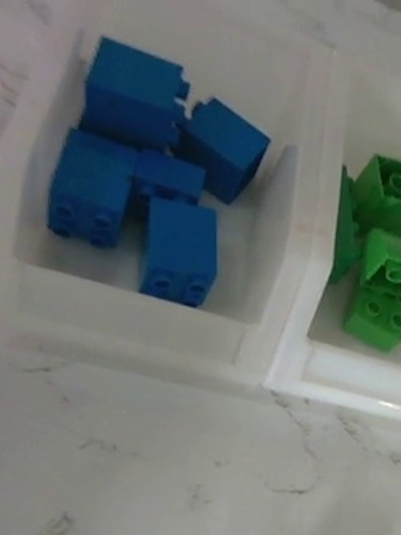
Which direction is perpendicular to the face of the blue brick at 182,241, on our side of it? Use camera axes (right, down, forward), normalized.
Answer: [0.22, -0.51, -0.83]
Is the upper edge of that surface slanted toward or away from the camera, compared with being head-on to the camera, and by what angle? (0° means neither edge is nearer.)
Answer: 33° away
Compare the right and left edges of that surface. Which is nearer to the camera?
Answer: left
